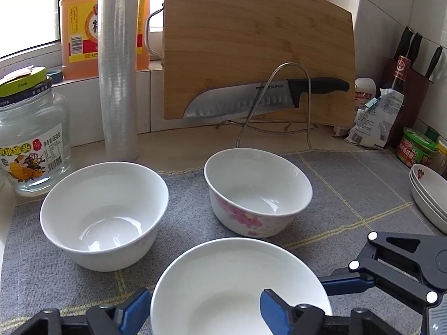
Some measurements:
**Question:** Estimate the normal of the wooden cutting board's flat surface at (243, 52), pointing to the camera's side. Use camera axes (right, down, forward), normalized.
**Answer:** (0.37, 0.19, -0.91)

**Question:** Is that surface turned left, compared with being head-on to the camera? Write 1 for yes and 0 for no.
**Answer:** 0

